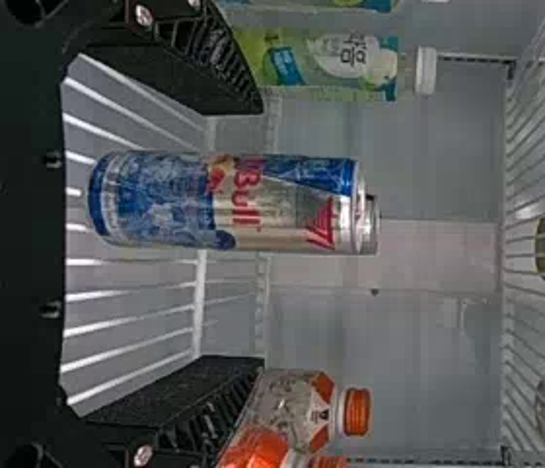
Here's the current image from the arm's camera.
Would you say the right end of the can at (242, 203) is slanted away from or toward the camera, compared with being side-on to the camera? toward the camera
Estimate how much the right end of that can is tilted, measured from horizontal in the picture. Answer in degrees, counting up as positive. -1
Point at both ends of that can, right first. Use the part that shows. (365, 205) and (88, 200)
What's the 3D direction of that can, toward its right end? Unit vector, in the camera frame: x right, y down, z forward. (0.97, 0.01, -0.24)
